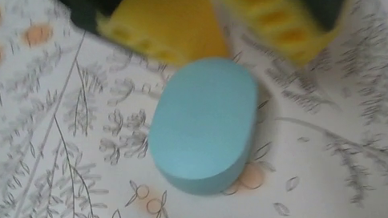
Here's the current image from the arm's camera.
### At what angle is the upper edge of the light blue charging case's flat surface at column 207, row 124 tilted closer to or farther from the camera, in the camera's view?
30° farther

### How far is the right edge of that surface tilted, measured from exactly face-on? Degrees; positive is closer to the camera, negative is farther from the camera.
4

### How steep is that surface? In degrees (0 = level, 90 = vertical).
5°

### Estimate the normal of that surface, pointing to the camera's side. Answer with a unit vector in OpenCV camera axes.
(-0.09, -0.54, -0.84)

